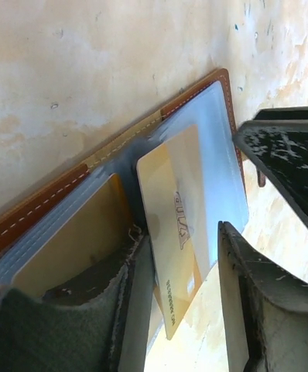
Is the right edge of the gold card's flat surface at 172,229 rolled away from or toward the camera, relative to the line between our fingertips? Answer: away
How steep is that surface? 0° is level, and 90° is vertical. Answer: 6 degrees
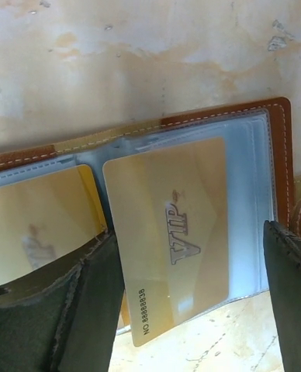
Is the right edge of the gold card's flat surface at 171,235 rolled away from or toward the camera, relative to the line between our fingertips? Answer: away
